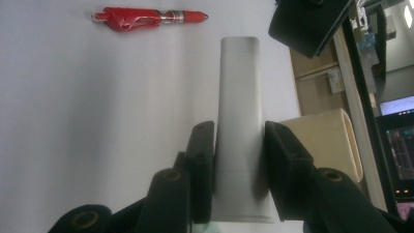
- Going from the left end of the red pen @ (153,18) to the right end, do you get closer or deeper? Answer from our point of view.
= Deeper.
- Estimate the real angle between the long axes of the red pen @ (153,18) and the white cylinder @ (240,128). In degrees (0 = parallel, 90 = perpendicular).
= 49 degrees.
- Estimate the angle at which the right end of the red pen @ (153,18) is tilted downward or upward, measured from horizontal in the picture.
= Up by 2 degrees.
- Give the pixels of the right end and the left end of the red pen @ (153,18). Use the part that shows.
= (207,16) and (93,21)
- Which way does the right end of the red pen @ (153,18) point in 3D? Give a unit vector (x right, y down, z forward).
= x=0.49, y=-0.38, z=0.79
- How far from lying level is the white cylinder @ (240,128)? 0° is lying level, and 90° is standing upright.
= 2 degrees.
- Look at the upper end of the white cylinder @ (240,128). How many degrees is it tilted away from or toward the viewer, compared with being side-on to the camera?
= Away by 21 degrees.
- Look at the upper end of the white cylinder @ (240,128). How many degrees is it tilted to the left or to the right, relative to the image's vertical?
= 0 degrees.
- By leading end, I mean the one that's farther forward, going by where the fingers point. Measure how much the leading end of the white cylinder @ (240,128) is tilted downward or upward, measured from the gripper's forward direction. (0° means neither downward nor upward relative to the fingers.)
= Up by 53 degrees.
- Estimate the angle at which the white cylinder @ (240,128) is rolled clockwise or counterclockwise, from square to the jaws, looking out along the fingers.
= CW by 2 degrees.
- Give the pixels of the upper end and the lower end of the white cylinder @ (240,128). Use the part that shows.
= (239,37) and (240,221)
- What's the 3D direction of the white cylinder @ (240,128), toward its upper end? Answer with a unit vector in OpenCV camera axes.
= x=0.04, y=-0.93, z=0.36
